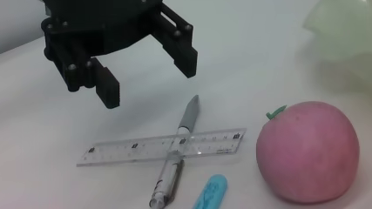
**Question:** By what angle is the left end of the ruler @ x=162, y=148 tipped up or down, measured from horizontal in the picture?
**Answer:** 6° down

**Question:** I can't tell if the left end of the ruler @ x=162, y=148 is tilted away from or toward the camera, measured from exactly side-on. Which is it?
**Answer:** Away

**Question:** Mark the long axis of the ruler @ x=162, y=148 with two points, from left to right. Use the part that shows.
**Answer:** x=76, y=157 and x=246, y=139

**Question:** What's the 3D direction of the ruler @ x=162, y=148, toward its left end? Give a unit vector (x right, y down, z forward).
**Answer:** (-0.87, 0.12, 0.48)

